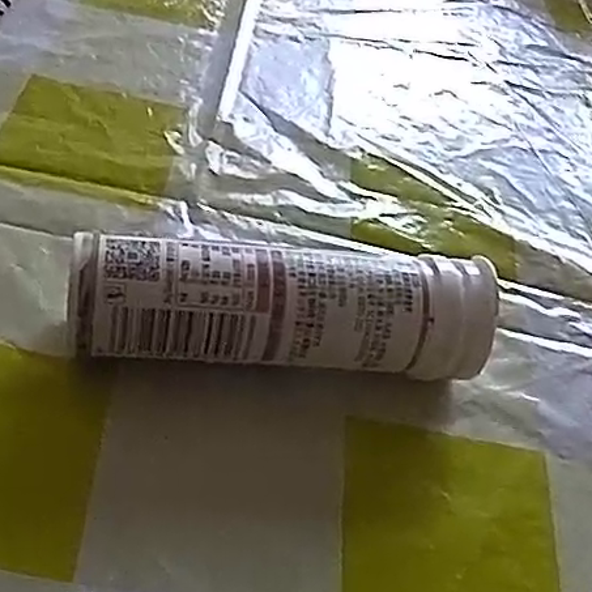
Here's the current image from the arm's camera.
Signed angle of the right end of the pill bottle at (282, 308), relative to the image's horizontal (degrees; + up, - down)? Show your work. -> Ends: right (495, 324); left (70, 296)
Result: -4
